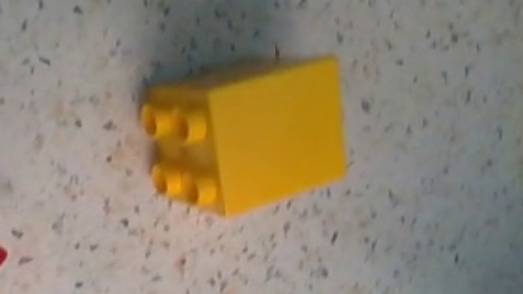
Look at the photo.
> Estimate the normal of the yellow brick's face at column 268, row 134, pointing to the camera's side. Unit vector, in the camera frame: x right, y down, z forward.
[0.57, 0.10, -0.81]
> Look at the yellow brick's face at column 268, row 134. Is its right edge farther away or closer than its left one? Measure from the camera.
Farther away.
